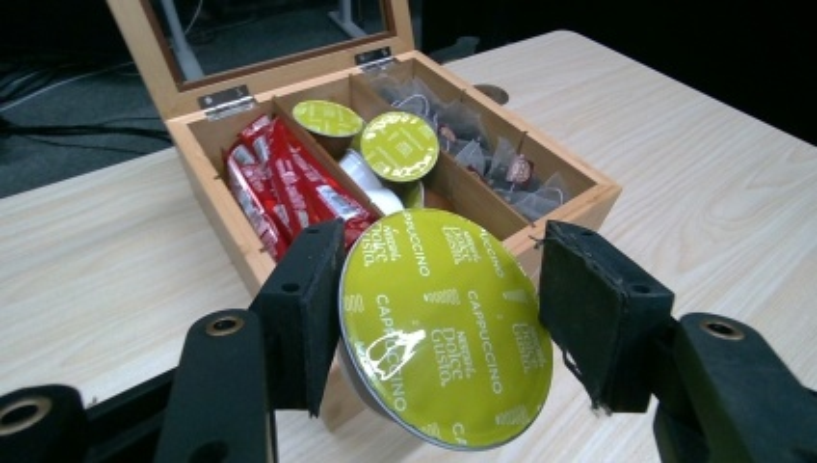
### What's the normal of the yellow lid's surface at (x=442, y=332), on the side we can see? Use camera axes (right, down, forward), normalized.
x=0.28, y=-0.54, z=-0.80

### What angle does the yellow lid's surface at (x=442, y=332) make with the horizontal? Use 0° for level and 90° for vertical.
15°

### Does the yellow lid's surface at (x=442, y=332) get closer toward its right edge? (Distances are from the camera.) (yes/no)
No

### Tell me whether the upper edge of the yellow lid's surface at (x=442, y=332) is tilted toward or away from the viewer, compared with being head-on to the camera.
Away from the viewer

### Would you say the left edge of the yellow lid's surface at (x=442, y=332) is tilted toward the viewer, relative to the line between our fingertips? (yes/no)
Yes

